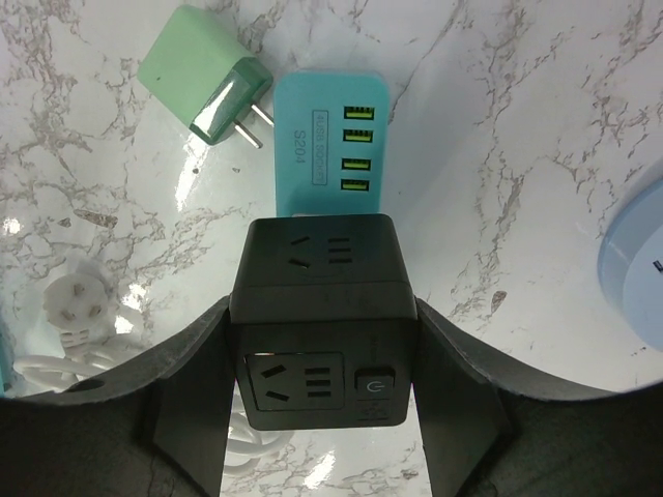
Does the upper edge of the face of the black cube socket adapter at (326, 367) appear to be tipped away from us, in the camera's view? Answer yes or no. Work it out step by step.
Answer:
Normal (right, down, forward): (0.00, 0.55, -0.84)
Result: No.
